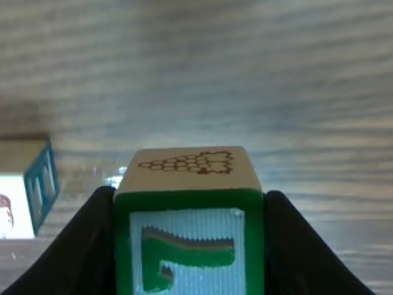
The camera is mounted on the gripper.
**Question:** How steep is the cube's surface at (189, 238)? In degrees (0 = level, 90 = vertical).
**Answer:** 12 degrees

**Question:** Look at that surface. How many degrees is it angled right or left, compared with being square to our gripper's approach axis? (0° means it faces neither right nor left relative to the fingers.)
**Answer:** right by 1 degree

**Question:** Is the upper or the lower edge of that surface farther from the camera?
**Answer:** the lower edge

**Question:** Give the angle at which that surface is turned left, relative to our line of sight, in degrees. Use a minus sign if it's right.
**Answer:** 1

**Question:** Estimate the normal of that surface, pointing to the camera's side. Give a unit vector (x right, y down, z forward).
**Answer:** (-0.01, 0.30, -0.95)

